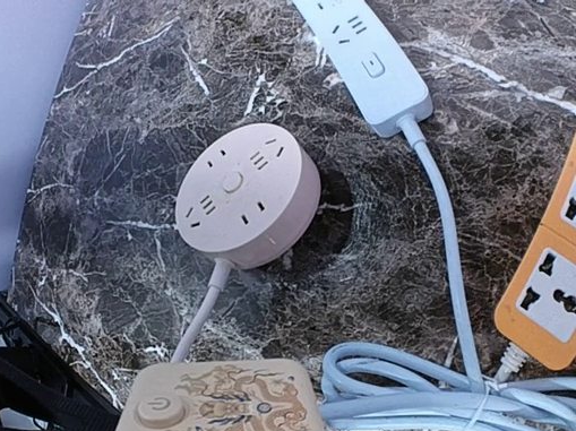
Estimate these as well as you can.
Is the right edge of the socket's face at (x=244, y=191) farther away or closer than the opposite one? closer
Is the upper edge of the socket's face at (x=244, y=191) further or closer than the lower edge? further
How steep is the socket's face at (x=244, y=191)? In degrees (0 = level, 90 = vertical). 9 degrees
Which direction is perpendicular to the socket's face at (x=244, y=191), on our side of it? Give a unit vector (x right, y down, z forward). [-0.42, -0.35, -0.84]
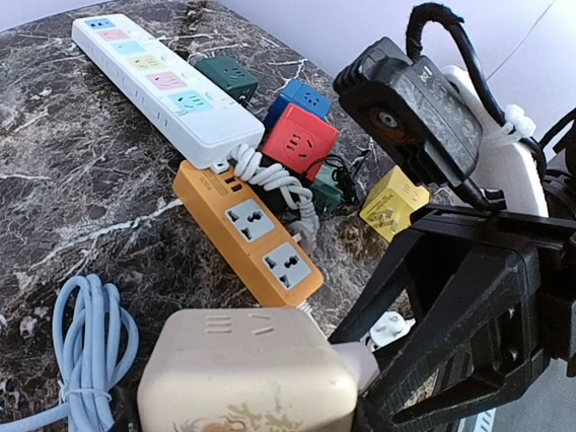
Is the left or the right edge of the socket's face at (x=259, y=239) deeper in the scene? the right edge
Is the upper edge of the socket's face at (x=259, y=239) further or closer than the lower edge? further
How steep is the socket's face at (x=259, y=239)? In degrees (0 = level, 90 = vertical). 1 degree
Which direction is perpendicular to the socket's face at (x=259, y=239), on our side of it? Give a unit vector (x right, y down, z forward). [0.45, -0.54, -0.72]
